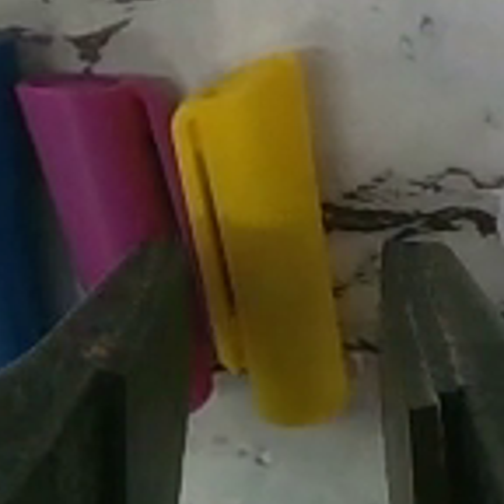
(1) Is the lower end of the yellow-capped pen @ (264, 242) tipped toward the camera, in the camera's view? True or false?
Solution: false
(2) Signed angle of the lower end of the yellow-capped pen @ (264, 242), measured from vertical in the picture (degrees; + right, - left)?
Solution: 11
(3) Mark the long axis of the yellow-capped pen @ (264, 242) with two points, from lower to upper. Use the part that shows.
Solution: (301, 425) and (228, 63)
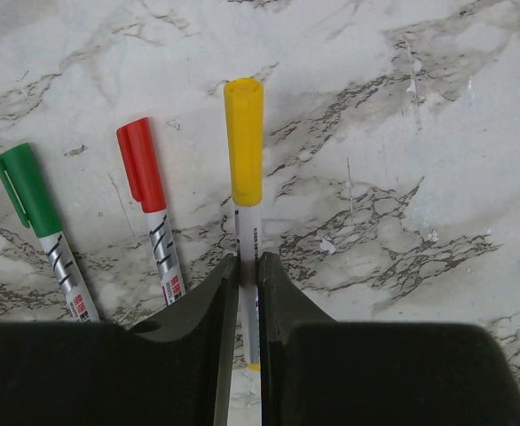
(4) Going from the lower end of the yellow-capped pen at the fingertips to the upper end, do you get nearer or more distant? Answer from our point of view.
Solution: nearer
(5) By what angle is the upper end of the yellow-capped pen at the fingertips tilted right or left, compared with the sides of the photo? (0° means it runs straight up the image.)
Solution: 1° left
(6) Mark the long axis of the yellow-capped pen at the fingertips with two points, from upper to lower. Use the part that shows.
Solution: (244, 78) and (250, 370)
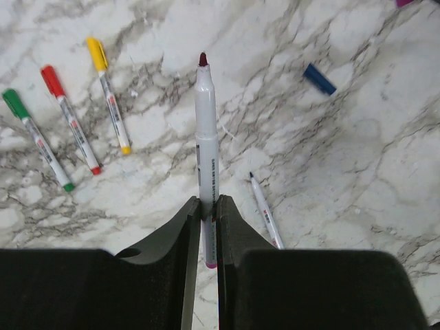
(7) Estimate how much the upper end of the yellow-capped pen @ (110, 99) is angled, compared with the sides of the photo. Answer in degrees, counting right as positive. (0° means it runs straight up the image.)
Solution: -17
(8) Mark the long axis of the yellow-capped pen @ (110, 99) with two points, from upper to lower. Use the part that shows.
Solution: (91, 37) and (127, 154)
